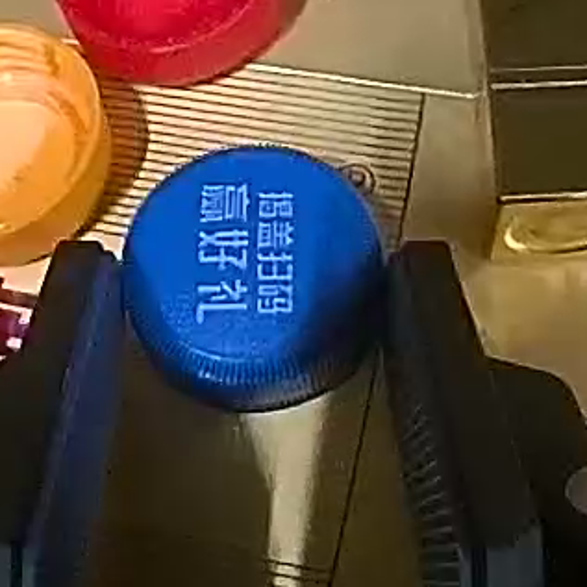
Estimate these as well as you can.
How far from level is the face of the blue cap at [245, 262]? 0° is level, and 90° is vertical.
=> 2 degrees
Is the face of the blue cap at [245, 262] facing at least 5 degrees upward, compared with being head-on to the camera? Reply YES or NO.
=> YES
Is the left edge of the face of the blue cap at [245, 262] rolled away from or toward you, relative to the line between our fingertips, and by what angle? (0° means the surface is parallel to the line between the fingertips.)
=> away by 4 degrees
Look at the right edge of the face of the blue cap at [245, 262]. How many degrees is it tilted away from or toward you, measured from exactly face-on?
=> toward by 4 degrees
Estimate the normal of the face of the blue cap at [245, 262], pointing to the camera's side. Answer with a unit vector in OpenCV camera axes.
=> [-0.03, -0.37, -0.93]
